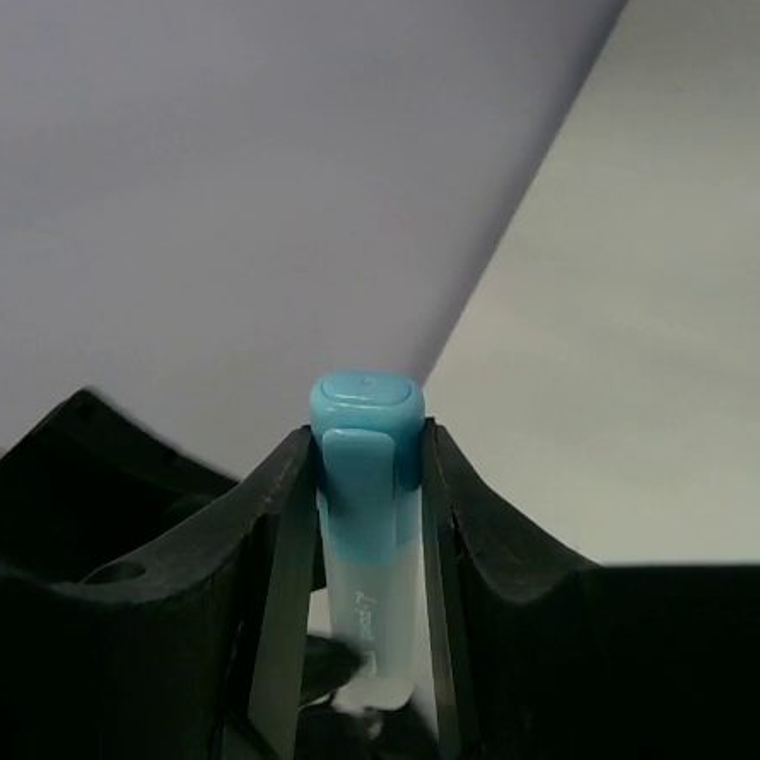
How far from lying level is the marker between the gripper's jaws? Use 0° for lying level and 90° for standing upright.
41 degrees
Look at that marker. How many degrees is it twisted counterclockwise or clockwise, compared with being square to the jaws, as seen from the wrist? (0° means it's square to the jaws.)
0 degrees
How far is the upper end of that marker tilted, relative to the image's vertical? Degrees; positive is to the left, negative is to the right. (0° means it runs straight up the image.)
4
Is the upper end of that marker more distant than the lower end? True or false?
False
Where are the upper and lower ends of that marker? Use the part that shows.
(361, 370) and (383, 710)
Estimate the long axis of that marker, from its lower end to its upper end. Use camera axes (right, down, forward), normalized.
x=-0.03, y=-0.79, z=-0.61
